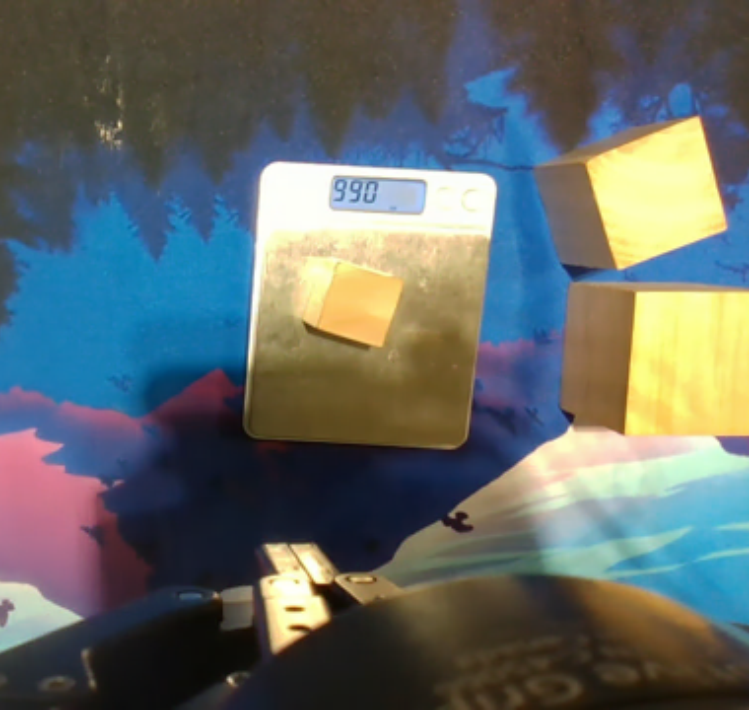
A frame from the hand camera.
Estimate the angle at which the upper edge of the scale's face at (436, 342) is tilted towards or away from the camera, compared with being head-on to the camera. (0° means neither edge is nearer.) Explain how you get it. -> Normal (right, down, forward): x=0.26, y=0.14, z=-0.96
Result: towards the camera by 8 degrees
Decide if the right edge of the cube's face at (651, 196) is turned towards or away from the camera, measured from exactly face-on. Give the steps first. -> Normal (right, down, forward): x=0.22, y=0.14, z=-0.96
Result: away from the camera
